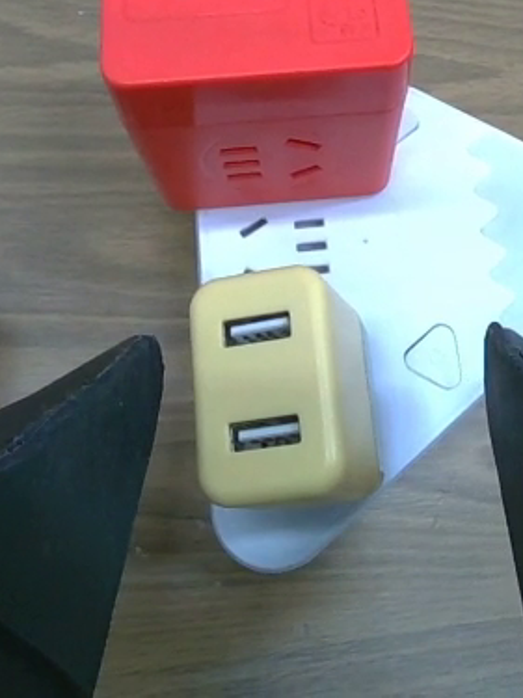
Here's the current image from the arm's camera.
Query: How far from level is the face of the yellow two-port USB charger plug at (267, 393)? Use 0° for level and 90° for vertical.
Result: 17 degrees
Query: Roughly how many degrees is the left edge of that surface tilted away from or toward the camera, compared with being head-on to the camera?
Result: 9 degrees away
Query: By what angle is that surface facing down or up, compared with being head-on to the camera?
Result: 7 degrees up
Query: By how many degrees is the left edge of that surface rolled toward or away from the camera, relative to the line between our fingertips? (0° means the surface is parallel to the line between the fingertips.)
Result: 2 degrees away
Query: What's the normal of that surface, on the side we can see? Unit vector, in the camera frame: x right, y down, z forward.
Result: [-0.16, -0.19, -0.97]
